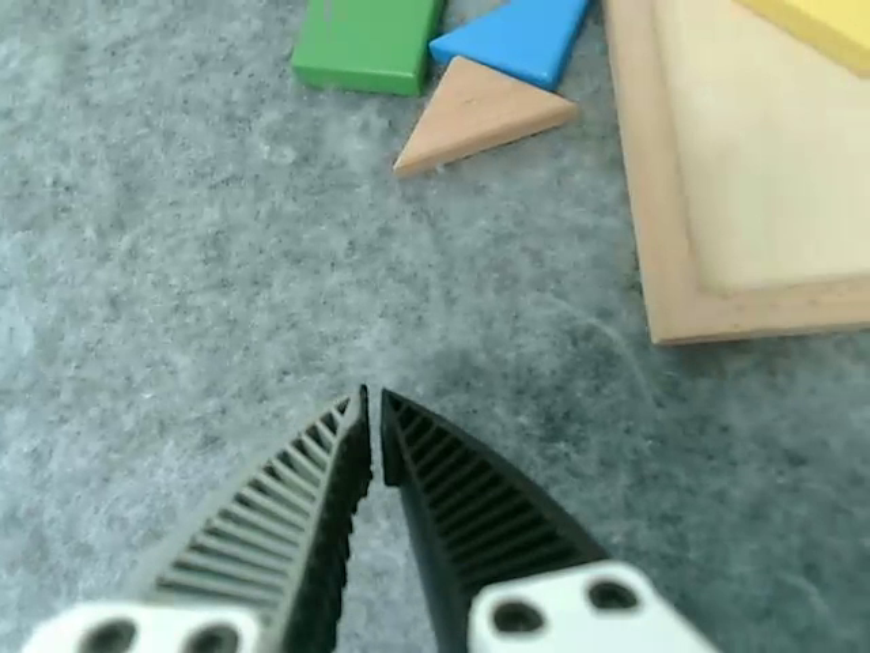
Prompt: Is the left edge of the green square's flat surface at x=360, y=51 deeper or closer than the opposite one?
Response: deeper

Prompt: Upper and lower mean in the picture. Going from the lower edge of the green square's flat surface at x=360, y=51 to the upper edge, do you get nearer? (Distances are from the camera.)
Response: no

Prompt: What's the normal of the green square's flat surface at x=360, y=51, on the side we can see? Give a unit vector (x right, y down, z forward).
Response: [-0.08, -0.20, -0.98]

